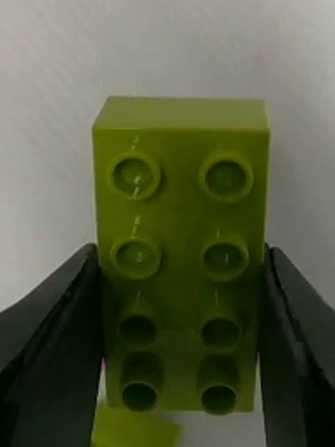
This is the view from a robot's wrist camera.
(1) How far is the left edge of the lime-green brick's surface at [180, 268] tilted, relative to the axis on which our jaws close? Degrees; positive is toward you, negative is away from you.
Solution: 3
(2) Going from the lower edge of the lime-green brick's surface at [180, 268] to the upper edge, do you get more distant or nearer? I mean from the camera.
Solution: nearer
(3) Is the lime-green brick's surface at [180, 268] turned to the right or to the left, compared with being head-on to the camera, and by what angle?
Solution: 1 deg right
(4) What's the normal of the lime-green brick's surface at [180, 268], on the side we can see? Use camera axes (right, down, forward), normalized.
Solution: [-0.01, 0.45, -0.89]
